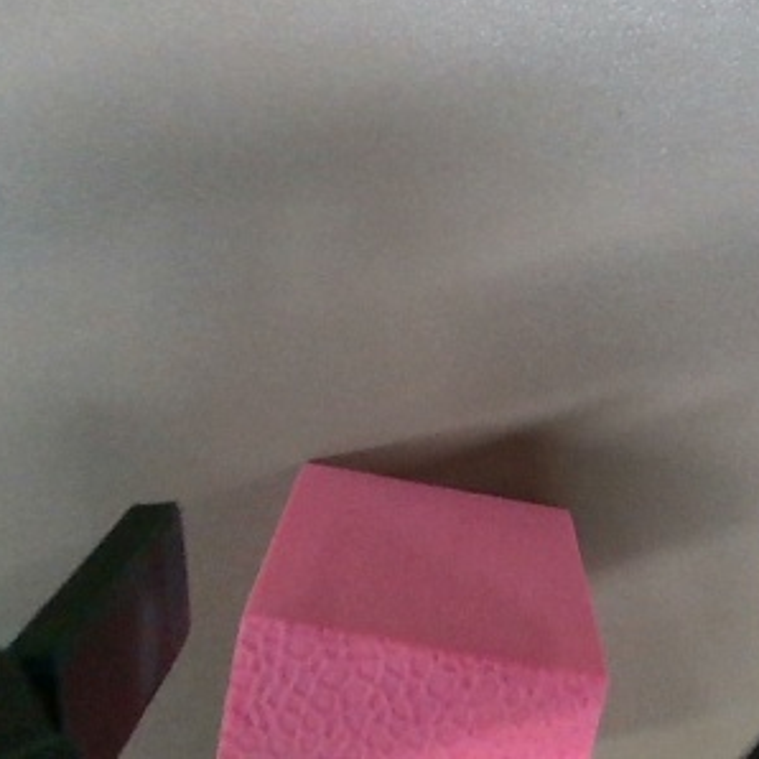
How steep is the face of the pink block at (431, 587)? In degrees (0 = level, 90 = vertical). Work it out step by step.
Normal (right, down, forward): (0.14, -0.91, -0.38)
Up: (-0.11, 0.33, -0.94)
Result: 88°
